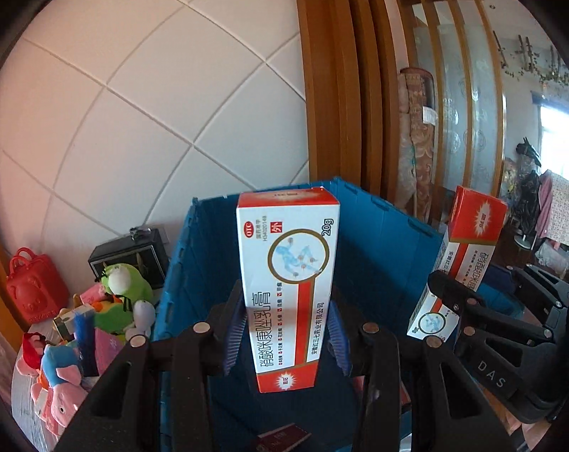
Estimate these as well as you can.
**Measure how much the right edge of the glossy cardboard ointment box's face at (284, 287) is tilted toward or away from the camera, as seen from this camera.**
8 degrees away

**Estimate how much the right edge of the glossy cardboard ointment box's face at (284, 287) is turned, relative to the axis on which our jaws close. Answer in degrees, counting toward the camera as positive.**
-6

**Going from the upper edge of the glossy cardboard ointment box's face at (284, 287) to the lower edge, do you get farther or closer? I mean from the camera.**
Farther

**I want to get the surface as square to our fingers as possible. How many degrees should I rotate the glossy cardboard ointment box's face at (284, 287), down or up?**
Turn it 4 degrees up

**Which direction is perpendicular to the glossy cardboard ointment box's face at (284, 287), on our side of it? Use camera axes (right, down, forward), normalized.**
x=0.11, y=0.32, z=-0.94

